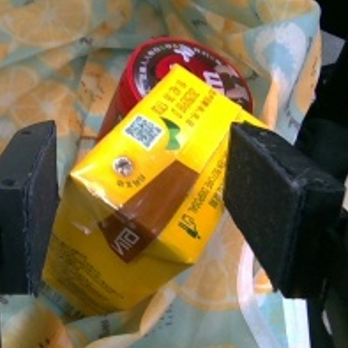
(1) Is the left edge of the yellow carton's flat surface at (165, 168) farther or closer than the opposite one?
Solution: closer
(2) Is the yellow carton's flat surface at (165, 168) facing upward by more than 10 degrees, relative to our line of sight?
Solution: yes
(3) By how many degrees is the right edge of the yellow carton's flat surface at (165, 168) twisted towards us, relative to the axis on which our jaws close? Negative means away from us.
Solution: -15
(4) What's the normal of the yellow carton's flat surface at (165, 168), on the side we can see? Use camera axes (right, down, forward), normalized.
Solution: x=0.41, y=-0.45, z=-0.80
